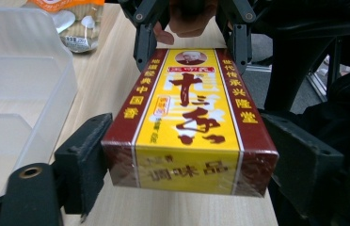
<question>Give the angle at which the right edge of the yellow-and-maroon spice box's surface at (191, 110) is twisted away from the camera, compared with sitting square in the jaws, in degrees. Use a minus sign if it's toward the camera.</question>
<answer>-3</answer>
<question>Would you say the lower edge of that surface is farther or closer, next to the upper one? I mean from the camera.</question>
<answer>Closer</answer>
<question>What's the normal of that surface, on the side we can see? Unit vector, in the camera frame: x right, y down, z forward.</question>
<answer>[-0.02, -0.80, -0.60]</answer>
